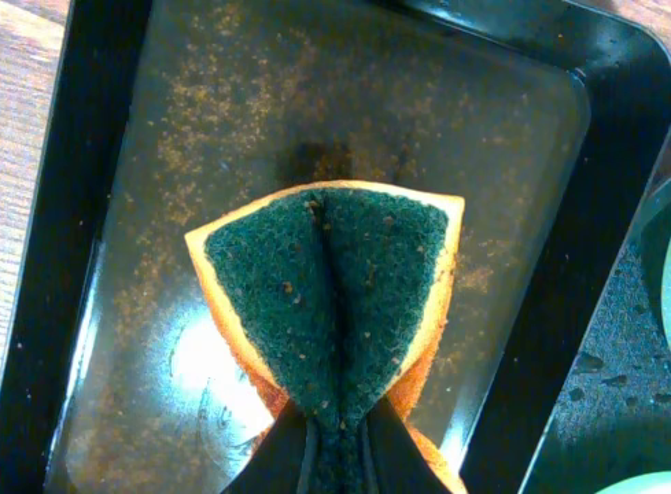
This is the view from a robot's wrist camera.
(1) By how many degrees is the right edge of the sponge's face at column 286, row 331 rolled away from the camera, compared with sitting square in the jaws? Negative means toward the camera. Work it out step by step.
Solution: Normal (right, down, forward): [-0.04, -0.40, -0.92]
Line between the fingertips: [1.00, 0.01, 0.00]
Result: -2
